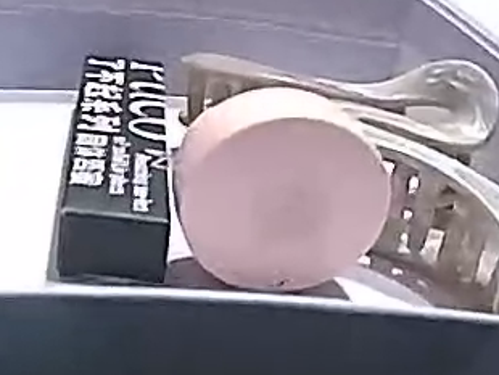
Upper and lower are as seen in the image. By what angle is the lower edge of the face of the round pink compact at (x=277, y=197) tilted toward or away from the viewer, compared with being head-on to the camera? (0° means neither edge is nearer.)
Away from the viewer by 24 degrees.
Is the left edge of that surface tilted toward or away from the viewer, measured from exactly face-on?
Toward the viewer.
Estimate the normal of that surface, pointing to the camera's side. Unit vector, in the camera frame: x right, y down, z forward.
(0.23, 0.38, -0.90)
